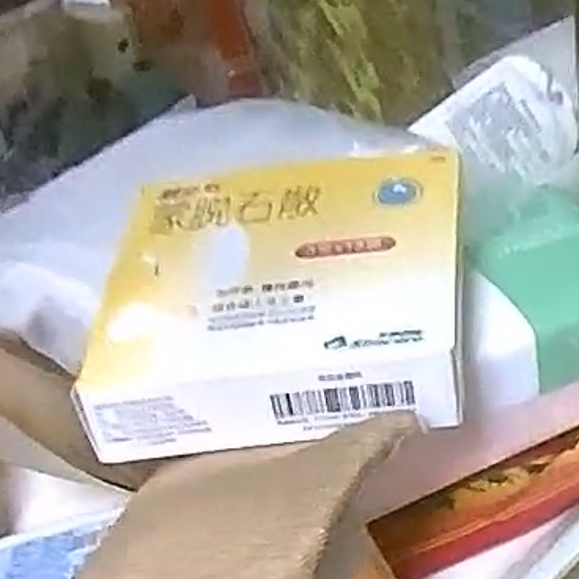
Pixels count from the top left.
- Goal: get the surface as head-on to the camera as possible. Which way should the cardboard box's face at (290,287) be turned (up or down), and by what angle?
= Turn it down by 52°.
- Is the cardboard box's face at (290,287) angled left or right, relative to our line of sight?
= Left.
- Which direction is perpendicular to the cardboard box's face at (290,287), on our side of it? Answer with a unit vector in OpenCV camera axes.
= [-0.17, -0.77, -0.61]
